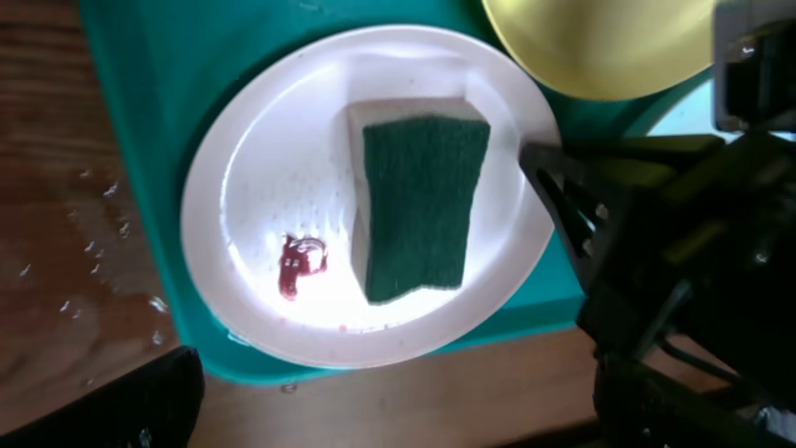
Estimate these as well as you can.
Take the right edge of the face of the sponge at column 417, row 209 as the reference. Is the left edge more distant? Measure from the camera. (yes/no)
No
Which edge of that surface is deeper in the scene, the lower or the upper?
Lower
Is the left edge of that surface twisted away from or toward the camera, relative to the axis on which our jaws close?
Toward
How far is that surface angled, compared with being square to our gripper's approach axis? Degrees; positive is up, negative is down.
-5
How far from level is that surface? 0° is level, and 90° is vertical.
2°
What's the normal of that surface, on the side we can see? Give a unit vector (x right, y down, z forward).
x=0.29, y=0.50, z=-0.82
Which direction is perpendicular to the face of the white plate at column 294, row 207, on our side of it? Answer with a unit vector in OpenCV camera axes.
x=0.27, y=0.52, z=-0.81
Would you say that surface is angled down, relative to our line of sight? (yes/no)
Yes
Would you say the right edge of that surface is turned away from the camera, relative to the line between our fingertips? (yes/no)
Yes
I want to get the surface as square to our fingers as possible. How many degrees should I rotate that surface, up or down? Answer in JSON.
{"turn": "up", "degrees": 7}
